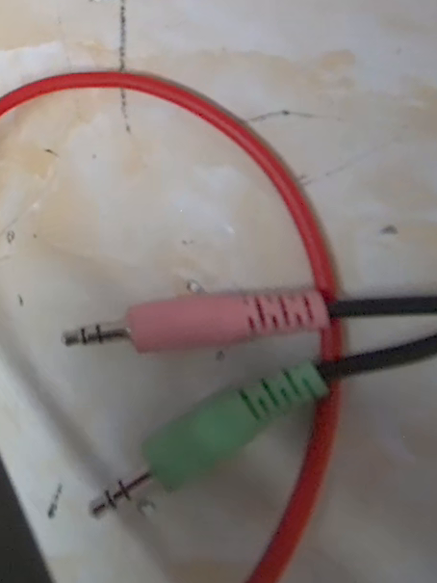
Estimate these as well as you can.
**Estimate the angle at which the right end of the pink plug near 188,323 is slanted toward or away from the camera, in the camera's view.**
4 degrees toward the camera

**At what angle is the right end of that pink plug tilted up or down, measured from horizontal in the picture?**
6 degrees up

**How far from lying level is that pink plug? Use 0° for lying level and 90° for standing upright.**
3 degrees

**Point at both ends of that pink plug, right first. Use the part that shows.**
327,308 and 64,337

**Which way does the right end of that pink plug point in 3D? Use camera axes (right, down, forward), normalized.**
(0.98, -0.18, -0.01)

